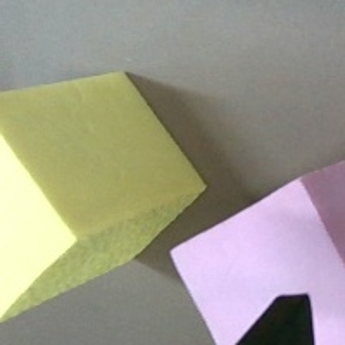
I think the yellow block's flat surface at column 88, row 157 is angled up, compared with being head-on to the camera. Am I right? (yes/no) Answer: Yes.
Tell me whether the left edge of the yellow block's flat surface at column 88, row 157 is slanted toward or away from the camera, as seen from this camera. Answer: Toward.
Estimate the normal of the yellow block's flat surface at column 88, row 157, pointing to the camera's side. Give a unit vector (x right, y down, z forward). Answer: x=0.49, y=-0.51, z=-0.70
